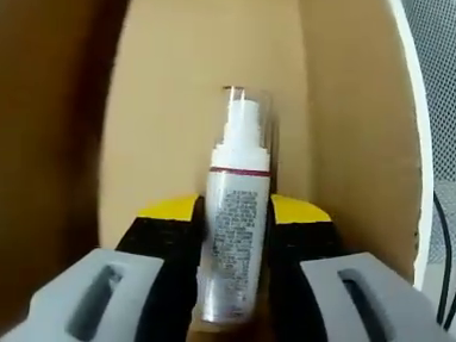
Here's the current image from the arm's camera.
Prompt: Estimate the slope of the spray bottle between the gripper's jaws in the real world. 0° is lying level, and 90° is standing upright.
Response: 7°

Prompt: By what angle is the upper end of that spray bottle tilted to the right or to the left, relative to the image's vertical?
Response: right by 7°

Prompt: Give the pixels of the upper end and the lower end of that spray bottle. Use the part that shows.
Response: 249,89 and 221,326

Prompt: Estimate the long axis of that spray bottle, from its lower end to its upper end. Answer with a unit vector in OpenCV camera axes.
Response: x=0.12, y=-0.99, z=0.12

